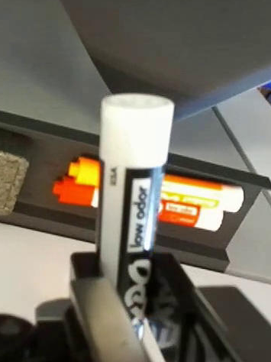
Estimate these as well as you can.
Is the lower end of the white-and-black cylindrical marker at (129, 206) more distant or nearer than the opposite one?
more distant
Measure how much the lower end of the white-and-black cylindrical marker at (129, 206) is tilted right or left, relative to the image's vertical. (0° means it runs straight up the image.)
left by 3°
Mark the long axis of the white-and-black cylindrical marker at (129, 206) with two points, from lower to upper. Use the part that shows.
(122, 317) and (135, 94)
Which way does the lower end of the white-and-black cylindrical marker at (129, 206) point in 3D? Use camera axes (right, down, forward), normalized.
x=-0.05, y=0.93, z=0.37
